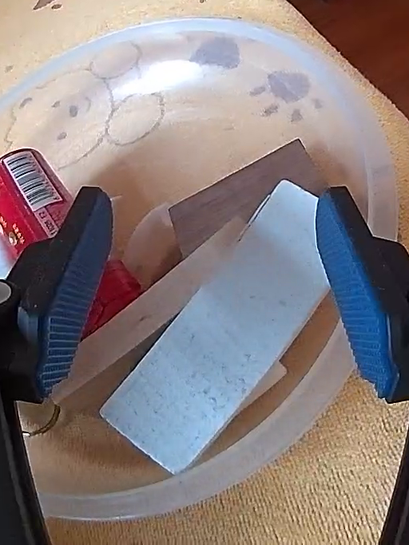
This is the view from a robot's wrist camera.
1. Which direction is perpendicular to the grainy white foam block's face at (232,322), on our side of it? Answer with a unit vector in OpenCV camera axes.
[-0.16, -0.19, -0.97]
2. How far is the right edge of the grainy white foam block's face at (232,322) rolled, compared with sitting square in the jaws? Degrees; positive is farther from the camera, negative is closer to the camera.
-8
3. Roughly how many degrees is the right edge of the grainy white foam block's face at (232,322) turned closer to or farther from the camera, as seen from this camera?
6° closer
